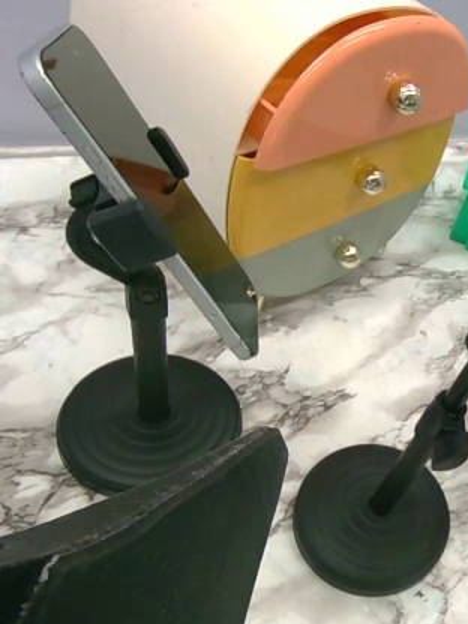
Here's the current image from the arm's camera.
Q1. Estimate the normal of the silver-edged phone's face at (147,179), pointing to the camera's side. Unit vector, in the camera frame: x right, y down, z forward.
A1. x=0.87, y=-0.40, z=-0.29

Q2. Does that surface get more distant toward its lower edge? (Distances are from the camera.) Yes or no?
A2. No

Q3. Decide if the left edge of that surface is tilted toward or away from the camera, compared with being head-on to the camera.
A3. Toward

